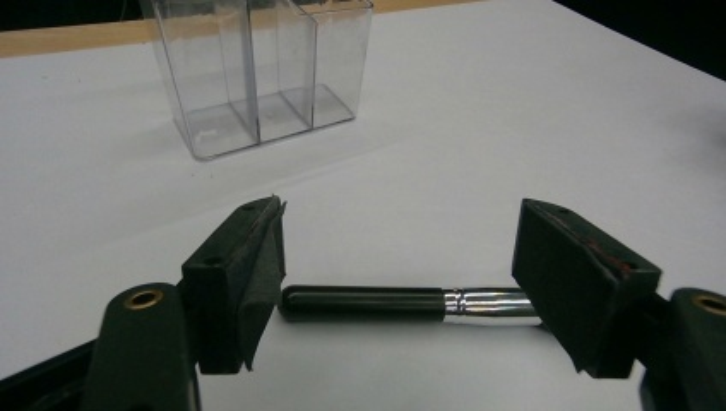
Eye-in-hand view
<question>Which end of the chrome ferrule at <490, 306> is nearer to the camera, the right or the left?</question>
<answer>Left</answer>
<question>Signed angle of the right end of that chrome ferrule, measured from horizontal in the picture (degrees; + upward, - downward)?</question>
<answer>-2</answer>
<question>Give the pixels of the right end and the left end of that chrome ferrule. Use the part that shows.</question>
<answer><539, 308> and <444, 304></answer>
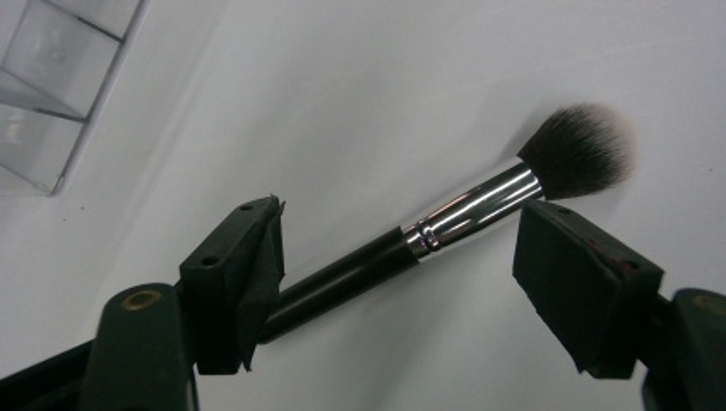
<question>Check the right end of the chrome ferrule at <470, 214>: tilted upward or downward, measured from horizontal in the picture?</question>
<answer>Up</answer>
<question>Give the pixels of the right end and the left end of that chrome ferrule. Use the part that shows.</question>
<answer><535, 177> and <410, 249></answer>
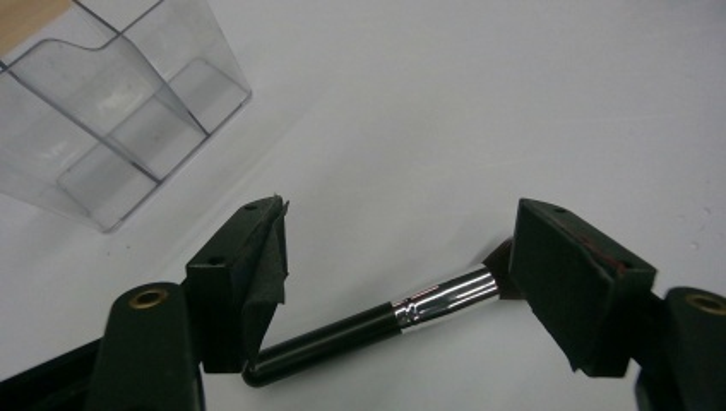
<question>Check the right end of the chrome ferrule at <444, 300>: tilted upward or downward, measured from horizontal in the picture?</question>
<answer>Up</answer>
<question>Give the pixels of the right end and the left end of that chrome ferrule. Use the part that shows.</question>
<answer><493, 279> and <396, 320></answer>
